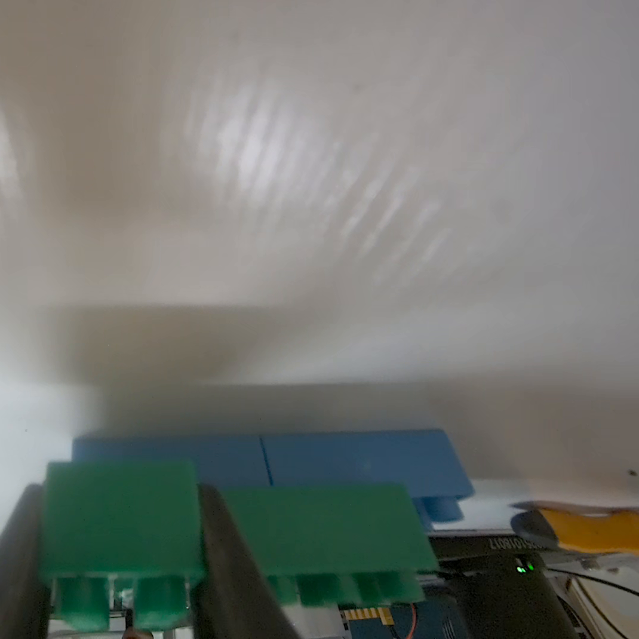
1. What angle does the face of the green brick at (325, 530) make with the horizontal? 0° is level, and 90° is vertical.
90°
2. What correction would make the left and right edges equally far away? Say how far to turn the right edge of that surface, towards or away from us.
Turn it 24° towards us
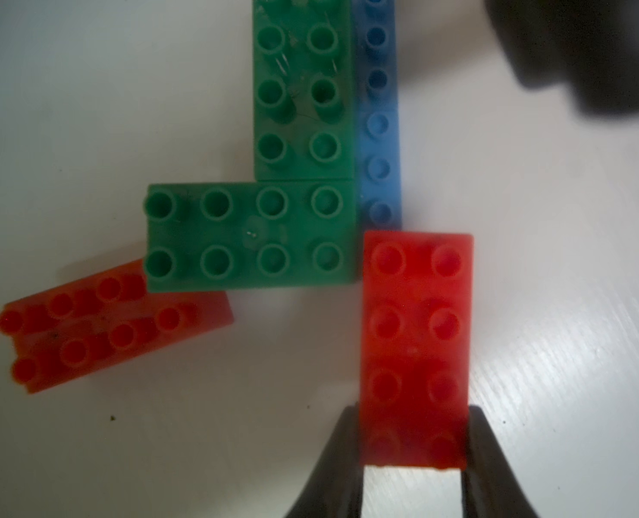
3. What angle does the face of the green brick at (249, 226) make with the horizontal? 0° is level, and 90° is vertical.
2°
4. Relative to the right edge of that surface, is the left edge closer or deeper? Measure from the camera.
Deeper
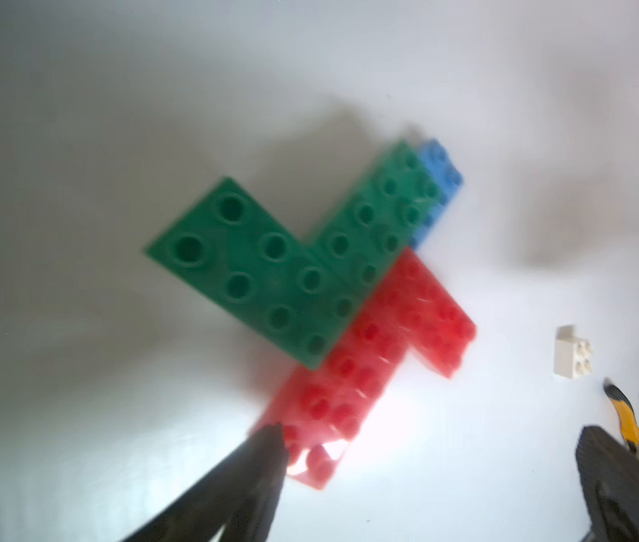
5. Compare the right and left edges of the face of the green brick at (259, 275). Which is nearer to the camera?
The left edge
